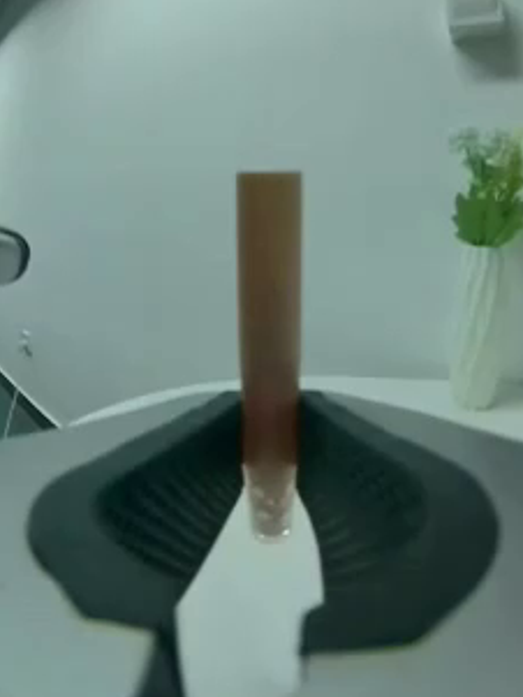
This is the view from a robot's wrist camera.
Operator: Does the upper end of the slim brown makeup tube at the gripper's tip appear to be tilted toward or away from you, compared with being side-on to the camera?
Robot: Toward
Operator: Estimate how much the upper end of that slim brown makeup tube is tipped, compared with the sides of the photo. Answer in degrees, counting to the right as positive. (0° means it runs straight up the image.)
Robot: -1
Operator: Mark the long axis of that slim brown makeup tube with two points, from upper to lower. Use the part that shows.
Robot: column 268, row 172 and column 271, row 538
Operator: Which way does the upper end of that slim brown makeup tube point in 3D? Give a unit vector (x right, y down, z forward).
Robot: (-0.02, -0.86, -0.51)
